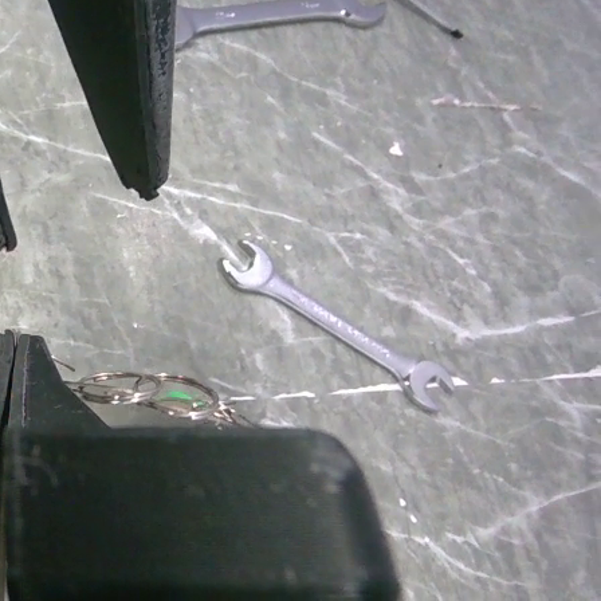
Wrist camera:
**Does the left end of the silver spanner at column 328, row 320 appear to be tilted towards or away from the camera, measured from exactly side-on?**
towards

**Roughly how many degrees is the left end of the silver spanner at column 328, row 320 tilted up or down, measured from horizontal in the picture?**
33° up

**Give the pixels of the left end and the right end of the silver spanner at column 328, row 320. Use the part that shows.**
column 226, row 254 and column 448, row 398

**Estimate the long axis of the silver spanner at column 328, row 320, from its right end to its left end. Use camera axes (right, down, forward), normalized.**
(-0.78, -0.54, -0.30)

